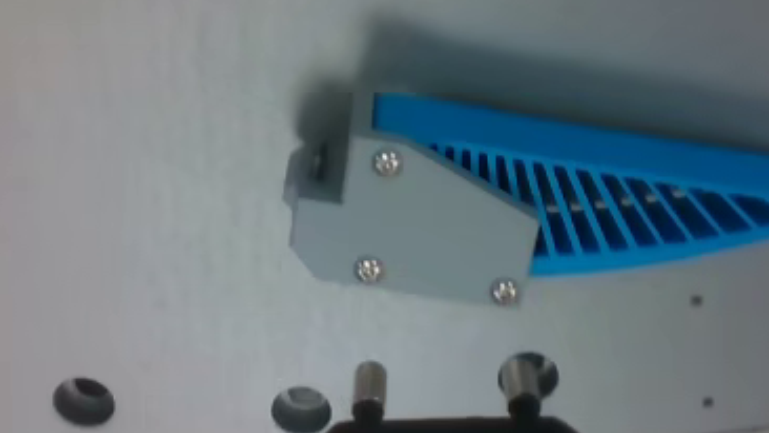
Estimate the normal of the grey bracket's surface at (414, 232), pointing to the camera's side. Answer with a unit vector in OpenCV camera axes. x=-0.01, y=0.42, z=-0.91
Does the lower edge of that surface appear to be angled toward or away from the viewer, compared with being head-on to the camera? away
